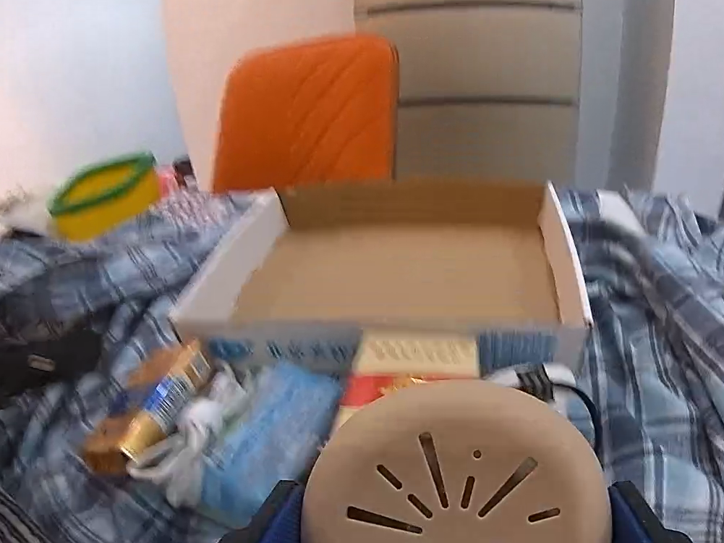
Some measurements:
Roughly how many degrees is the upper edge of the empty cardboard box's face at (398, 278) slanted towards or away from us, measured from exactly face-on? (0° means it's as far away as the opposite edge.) 55° away from us
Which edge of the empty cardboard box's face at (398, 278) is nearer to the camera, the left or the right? the right edge
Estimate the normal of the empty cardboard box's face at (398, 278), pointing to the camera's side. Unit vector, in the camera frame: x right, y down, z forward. x=-0.15, y=-0.82, z=-0.54
